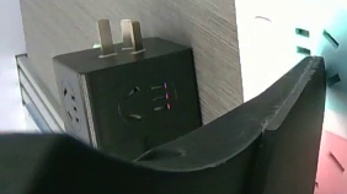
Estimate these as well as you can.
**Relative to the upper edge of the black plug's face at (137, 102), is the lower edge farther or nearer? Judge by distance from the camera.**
farther

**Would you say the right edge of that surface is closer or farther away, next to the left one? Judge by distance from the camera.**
farther away

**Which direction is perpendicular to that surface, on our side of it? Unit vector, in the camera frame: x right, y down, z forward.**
(0.38, 0.14, -0.92)

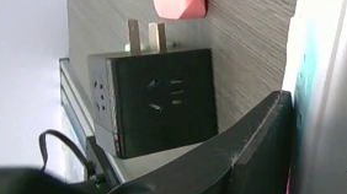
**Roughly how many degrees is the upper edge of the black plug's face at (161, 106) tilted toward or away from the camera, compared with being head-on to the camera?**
7° toward

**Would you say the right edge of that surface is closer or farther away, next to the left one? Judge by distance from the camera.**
farther away

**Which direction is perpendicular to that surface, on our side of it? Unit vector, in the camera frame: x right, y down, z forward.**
(0.31, 0.11, -0.94)

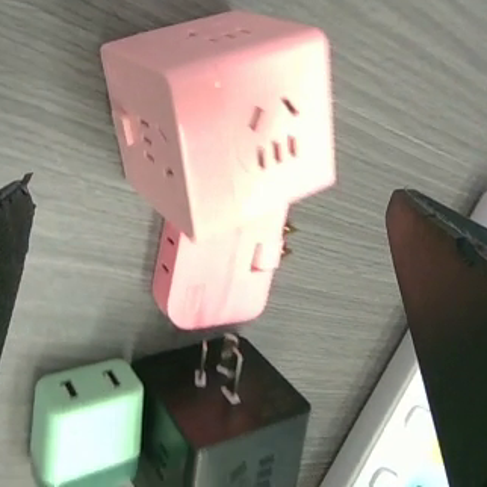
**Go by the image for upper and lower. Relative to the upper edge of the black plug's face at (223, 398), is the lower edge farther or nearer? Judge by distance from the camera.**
nearer

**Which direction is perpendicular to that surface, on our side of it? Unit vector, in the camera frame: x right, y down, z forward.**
(0.13, -0.89, -0.44)

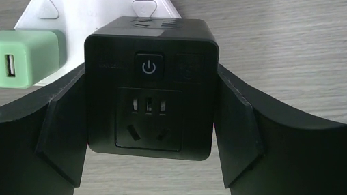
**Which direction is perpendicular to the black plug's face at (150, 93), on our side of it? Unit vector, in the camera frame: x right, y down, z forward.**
(-0.07, 0.38, -0.92)

